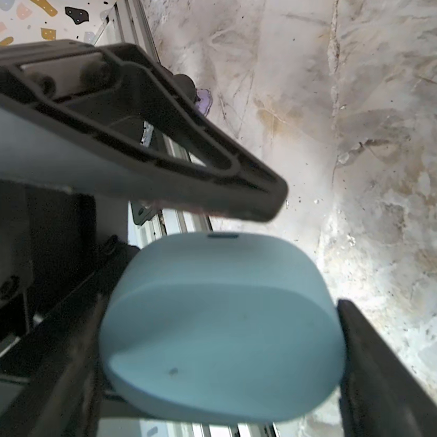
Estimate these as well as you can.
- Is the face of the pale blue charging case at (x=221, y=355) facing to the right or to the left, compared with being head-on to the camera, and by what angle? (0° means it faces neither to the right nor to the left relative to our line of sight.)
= 3° left
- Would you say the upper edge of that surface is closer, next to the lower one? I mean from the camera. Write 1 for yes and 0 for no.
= 1
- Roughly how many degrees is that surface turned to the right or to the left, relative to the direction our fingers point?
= 3° left
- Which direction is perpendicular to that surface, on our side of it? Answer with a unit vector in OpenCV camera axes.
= x=-0.05, y=0.42, z=-0.91
